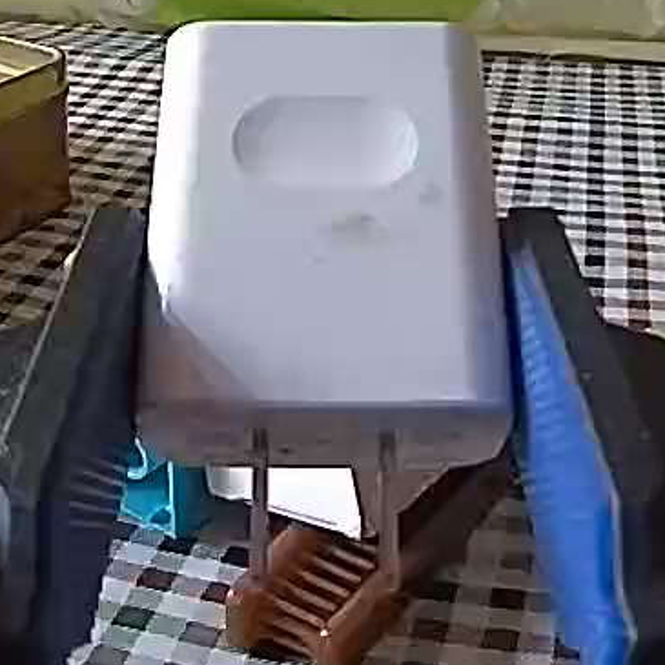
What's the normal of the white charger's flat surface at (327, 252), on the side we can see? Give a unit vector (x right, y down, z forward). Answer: x=0.02, y=-0.38, z=-0.92
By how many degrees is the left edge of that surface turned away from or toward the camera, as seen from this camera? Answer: toward by 1°
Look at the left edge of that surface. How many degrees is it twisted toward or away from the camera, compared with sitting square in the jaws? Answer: 0°
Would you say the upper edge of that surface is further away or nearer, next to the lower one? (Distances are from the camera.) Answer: further away
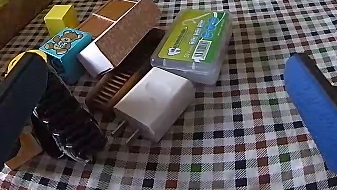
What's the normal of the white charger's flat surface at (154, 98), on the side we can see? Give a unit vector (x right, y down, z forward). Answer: x=-0.16, y=-0.62, z=-0.77
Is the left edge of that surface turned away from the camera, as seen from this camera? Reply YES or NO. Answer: YES
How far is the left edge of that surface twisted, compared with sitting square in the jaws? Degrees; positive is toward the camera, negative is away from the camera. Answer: -10
